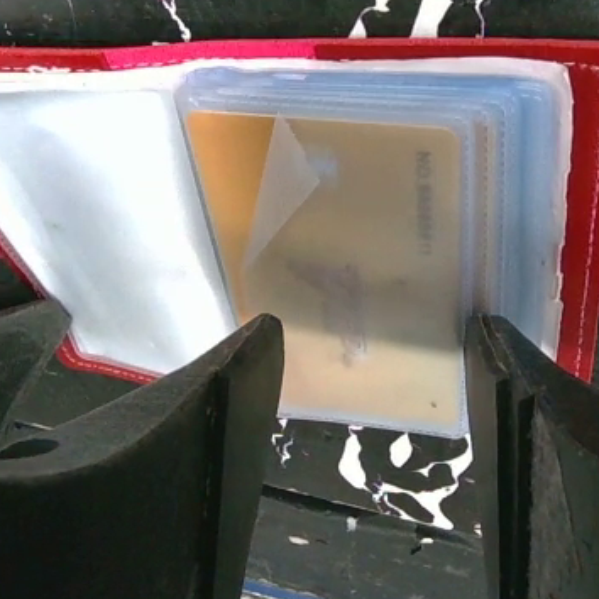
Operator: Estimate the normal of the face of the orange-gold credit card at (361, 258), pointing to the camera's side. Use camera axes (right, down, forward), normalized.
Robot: x=-0.33, y=0.65, z=-0.68
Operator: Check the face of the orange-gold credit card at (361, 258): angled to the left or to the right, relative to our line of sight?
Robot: Left.
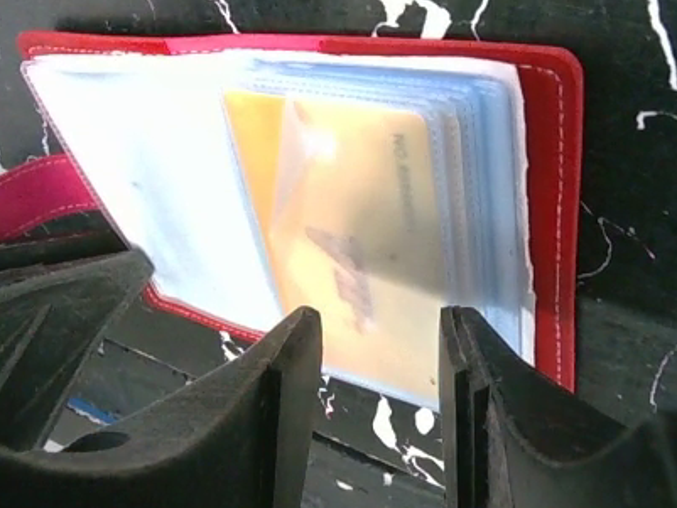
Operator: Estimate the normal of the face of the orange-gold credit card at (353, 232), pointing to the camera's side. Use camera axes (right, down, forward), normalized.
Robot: x=-0.52, y=0.59, z=-0.62
